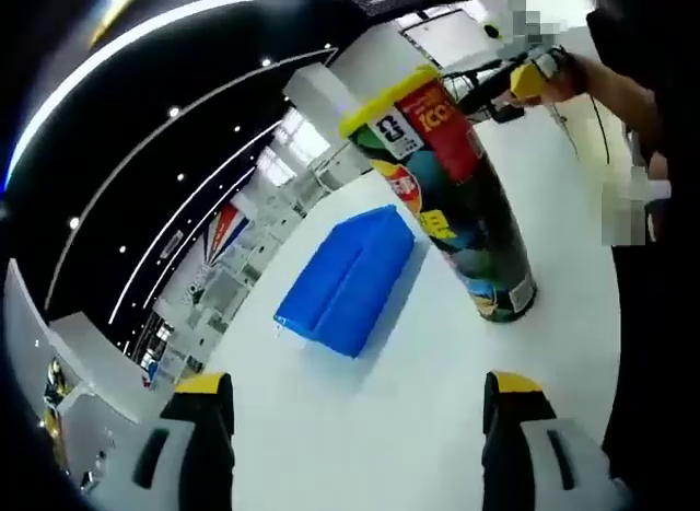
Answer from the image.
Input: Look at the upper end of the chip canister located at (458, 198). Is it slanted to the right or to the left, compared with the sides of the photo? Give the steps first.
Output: Ends: upper (382, 89); lower (511, 321)
Result: Left
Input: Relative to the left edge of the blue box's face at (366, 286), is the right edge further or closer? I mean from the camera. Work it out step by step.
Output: Normal (right, down, forward): x=0.58, y=-0.02, z=-0.81
Result: Further
